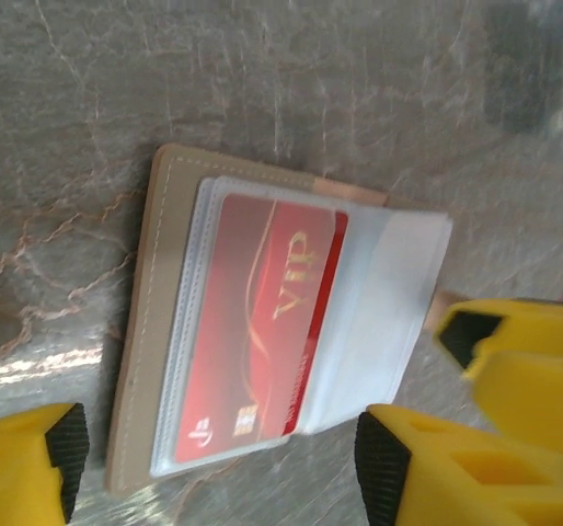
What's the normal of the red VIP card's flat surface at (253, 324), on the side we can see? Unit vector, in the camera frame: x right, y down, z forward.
(0.66, 0.27, -0.70)
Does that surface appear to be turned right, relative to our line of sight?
Yes
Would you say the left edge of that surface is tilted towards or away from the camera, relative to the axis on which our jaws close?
Towards
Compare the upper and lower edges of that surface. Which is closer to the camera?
Upper
